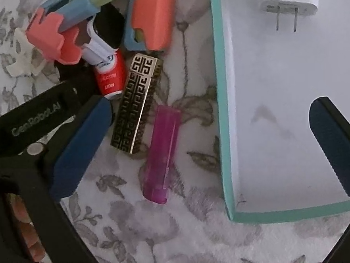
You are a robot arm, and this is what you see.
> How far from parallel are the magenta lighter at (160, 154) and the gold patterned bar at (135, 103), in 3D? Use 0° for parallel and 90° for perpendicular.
7°
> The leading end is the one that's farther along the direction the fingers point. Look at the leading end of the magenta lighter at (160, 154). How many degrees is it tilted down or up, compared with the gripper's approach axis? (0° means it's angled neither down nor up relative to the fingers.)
up by 59°
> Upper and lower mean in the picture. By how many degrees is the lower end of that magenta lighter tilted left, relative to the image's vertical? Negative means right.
12
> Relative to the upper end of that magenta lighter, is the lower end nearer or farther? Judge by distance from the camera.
farther
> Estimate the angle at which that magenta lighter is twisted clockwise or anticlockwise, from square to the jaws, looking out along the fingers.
clockwise by 13°
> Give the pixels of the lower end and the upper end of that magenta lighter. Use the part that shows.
(150, 202) and (170, 106)
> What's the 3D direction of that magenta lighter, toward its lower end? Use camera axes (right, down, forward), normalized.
[-0.21, 0.96, 0.17]
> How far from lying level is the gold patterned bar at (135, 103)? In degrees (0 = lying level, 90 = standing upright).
1°
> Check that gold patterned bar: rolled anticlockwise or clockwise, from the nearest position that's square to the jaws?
clockwise
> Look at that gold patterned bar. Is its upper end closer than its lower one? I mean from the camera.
yes
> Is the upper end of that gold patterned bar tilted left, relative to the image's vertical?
no
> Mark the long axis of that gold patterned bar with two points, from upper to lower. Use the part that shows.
(149, 55) and (123, 152)
